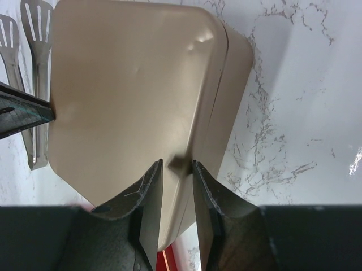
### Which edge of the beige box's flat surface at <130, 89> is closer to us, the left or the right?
The right edge

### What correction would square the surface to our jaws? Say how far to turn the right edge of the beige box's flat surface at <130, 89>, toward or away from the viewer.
Turn it away from the viewer by 35°

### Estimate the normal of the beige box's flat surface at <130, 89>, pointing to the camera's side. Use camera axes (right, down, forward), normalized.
(-0.56, 0.14, -0.81)

